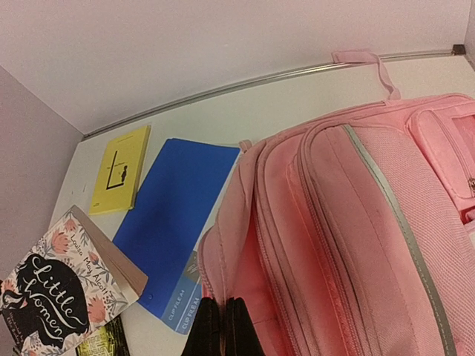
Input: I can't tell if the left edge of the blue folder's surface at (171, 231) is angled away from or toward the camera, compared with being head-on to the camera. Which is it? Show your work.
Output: Normal (right, down, forward): [-0.39, -0.46, -0.79]
Result: Away
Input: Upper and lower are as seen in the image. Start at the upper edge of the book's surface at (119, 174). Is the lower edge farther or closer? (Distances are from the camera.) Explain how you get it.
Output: Normal (right, down, forward): [-0.38, -0.45, -0.81]
Result: Closer
